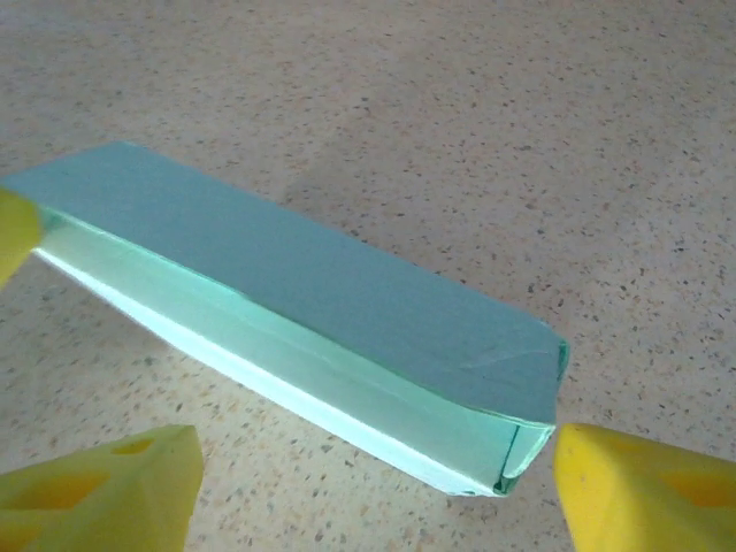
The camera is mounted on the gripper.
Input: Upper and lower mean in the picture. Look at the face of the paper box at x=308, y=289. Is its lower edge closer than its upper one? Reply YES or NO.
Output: YES
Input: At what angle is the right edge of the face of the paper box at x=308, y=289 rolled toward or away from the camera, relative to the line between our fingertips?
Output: 9° away.
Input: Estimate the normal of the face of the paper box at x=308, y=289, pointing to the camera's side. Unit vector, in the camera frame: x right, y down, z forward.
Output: [0.15, -0.70, -0.69]
